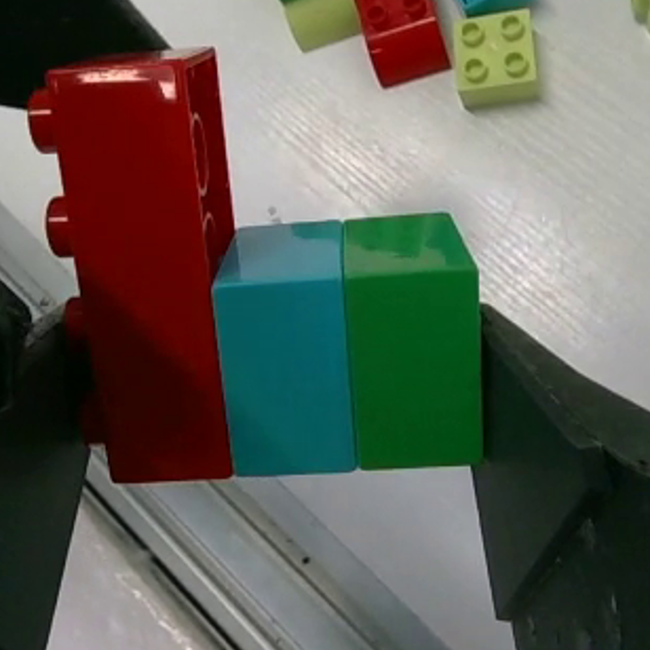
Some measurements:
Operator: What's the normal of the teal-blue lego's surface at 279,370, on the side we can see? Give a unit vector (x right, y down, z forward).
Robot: [-0.02, 0.39, -0.92]
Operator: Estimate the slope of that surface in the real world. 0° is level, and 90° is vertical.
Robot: 33°
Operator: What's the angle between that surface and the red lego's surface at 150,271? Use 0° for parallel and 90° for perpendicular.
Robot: 2°
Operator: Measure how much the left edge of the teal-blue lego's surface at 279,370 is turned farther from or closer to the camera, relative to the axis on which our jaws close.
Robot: 2° farther
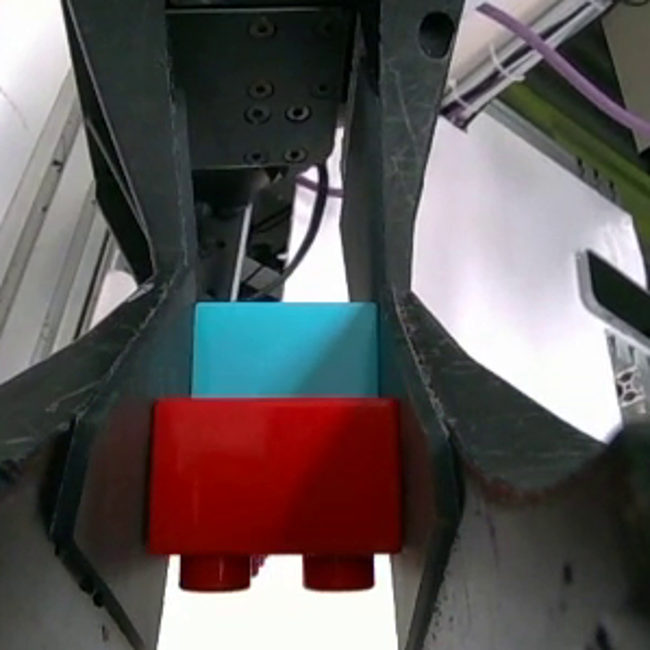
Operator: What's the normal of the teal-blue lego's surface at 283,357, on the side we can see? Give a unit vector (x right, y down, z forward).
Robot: [0.00, -0.28, -0.96]
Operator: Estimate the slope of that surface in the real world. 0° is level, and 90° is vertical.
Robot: 40°
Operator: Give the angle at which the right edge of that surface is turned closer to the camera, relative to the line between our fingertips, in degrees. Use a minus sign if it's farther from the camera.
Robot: 0
